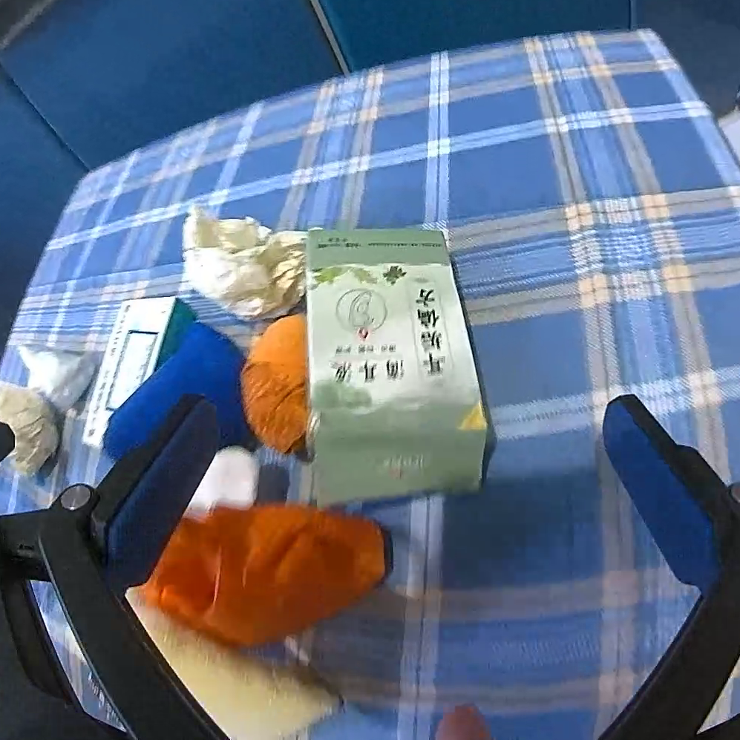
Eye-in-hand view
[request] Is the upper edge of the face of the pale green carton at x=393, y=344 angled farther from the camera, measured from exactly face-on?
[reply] yep
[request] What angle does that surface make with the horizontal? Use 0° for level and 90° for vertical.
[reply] 29°
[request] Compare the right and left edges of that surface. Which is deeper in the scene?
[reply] right
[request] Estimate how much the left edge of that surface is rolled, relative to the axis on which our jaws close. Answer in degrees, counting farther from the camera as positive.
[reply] -12
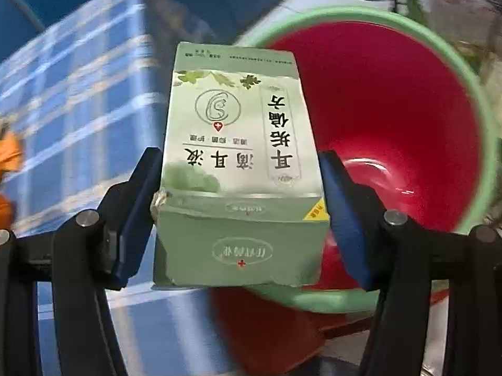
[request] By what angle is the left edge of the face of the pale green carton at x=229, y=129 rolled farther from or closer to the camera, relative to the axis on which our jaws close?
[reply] 7° closer
